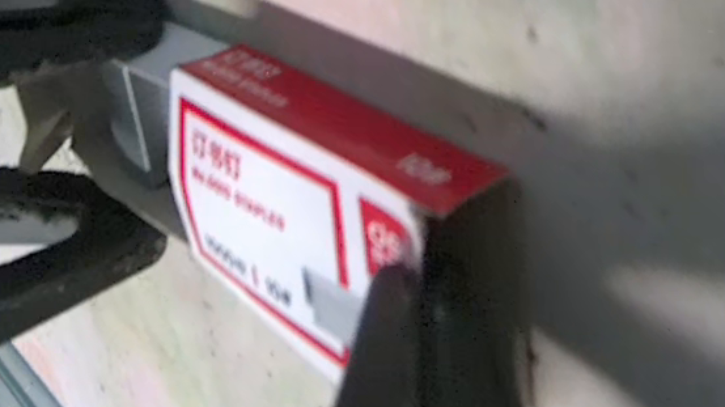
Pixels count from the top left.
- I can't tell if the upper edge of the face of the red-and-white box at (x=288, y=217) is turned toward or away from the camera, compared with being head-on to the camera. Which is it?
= toward the camera
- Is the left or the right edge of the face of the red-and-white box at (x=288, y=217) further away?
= the left edge
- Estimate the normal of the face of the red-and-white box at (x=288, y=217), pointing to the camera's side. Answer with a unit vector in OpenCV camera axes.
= x=-0.74, y=0.29, z=-0.61
